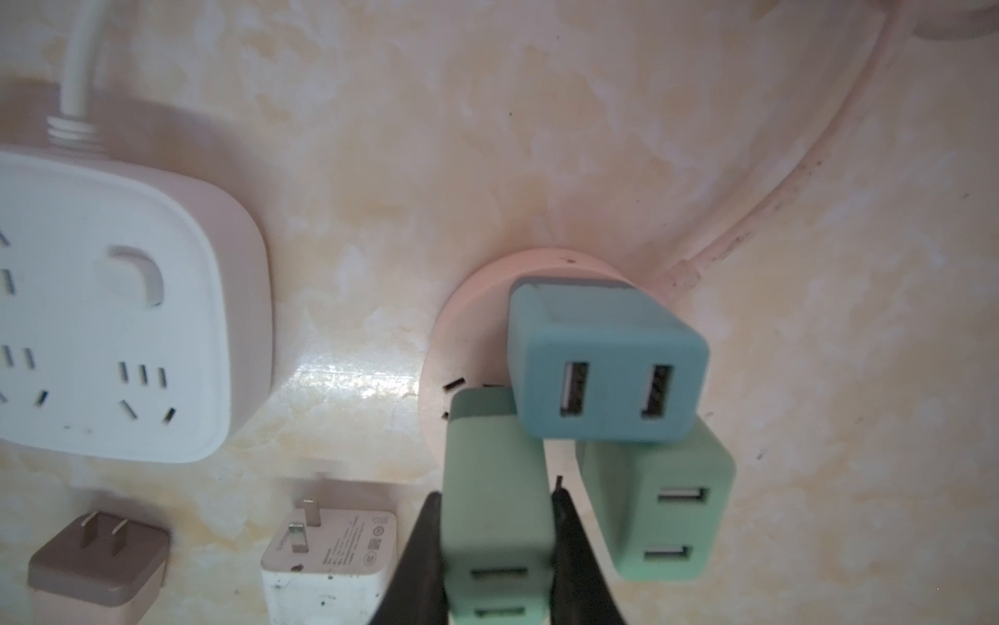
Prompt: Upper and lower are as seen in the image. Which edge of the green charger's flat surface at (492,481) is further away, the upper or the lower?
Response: upper

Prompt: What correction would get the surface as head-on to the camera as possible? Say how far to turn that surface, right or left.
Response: turn it 4 deg right

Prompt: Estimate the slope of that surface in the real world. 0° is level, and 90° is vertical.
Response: 75 deg

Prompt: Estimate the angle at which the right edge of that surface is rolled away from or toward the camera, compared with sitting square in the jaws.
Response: 3 deg toward

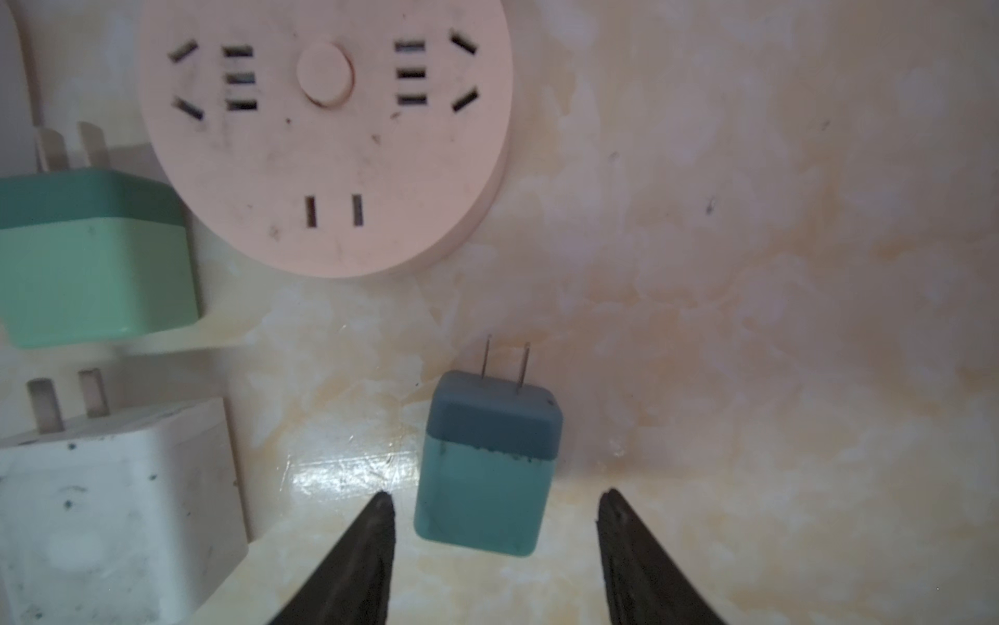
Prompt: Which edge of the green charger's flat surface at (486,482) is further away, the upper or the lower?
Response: lower

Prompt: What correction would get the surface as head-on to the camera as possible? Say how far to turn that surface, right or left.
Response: turn it 1 deg left

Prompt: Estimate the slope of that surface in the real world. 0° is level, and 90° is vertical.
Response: 3 deg

